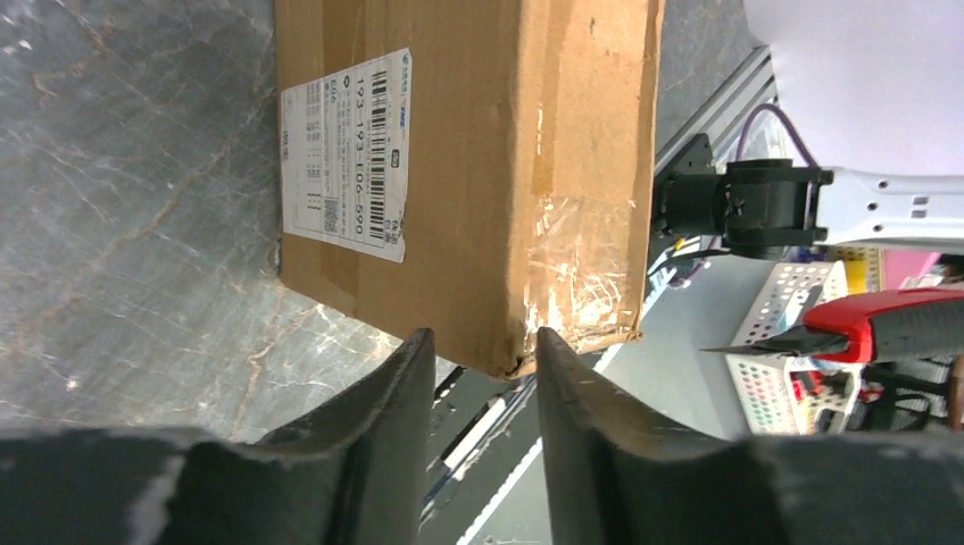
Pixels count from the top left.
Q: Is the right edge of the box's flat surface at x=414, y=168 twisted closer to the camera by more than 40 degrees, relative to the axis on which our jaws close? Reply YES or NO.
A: YES
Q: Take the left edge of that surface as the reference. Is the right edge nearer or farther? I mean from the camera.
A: Nearer.
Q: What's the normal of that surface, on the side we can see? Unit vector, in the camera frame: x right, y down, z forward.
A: (-0.76, 0.06, -0.65)
